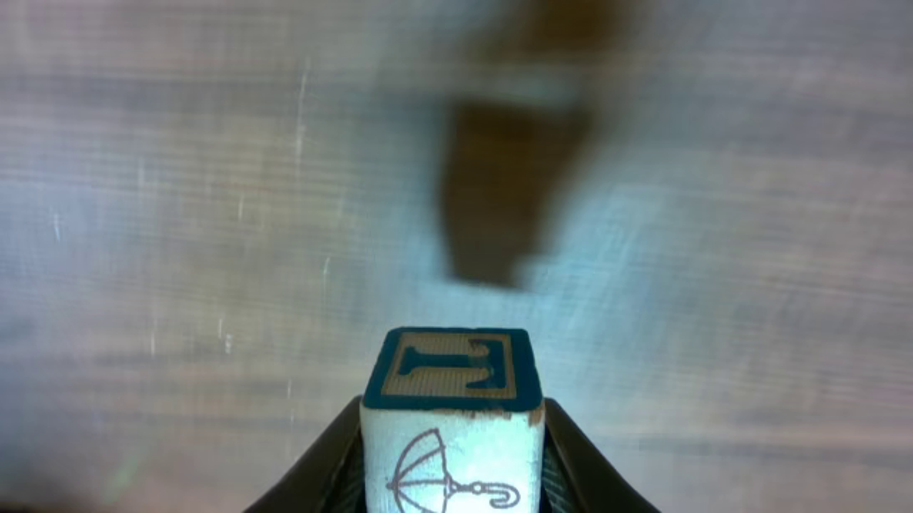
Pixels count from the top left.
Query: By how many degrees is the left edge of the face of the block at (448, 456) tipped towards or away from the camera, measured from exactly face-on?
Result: away by 6 deg
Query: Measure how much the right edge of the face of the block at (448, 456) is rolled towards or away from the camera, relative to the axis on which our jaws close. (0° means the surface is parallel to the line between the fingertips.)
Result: towards by 4 deg
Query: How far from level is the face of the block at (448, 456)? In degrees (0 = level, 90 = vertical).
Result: 24 deg
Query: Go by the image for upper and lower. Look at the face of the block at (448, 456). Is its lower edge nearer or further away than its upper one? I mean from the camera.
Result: further away
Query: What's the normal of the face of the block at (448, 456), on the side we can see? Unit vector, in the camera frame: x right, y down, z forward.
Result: (-0.07, 0.24, -0.97)
